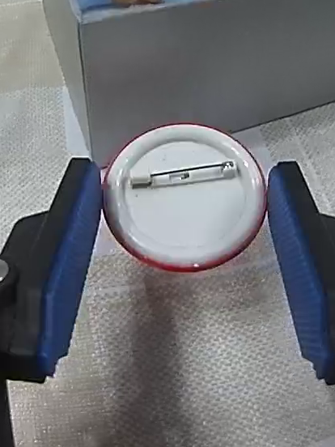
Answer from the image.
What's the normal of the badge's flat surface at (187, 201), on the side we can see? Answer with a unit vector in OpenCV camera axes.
(-0.05, -0.35, -0.94)
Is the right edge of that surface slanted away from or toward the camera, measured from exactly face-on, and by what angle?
1° toward
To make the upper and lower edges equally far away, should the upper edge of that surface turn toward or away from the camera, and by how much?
turn it 23° toward the camera
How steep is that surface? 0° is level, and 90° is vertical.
10°
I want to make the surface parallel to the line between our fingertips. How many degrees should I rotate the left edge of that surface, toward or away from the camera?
turn it 2° toward the camera
